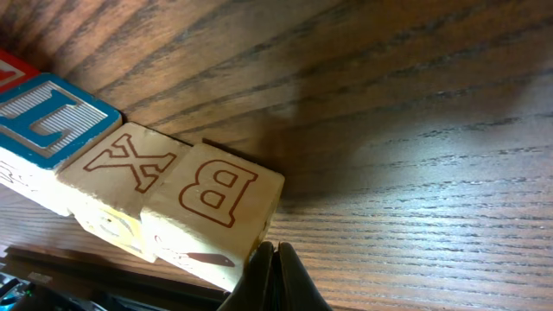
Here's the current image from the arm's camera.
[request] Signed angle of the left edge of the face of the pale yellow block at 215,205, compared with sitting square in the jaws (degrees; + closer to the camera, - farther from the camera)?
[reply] 8
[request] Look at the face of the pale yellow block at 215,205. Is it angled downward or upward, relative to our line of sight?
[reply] up
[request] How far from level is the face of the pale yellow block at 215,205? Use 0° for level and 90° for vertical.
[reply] 86 deg
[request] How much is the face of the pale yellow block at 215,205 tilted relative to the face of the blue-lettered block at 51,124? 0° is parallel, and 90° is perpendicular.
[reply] 15 deg
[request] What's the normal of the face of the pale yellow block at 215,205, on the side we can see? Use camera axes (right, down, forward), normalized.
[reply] x=0.15, y=-0.63, z=-0.76
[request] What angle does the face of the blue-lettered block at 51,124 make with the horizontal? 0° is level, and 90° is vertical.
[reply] 84 deg
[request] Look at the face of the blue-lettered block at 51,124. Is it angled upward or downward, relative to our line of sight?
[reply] up
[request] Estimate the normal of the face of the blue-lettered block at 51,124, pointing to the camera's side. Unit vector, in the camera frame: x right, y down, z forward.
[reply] x=0.37, y=-0.49, z=-0.79
